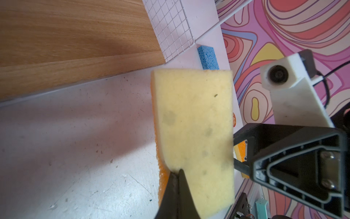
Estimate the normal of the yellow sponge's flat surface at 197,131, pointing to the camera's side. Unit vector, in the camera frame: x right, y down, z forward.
(0.39, 0.07, -0.92)

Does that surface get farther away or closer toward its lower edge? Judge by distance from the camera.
Farther away

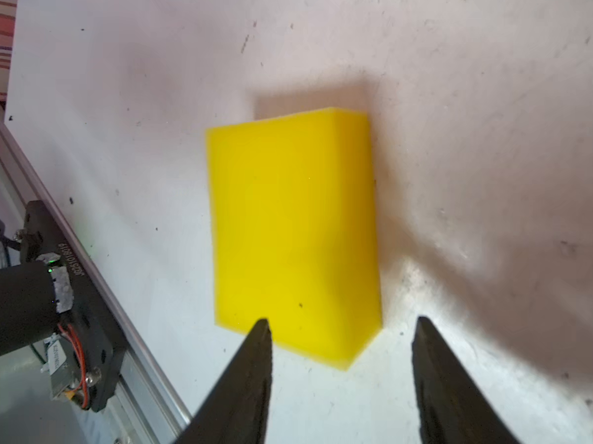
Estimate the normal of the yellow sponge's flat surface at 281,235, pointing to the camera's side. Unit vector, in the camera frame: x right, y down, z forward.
(-0.62, 0.18, -0.77)

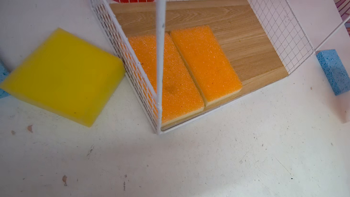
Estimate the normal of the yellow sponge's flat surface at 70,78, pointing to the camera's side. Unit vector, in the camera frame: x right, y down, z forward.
(0.06, -0.48, -0.88)

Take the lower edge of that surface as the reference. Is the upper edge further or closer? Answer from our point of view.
Further

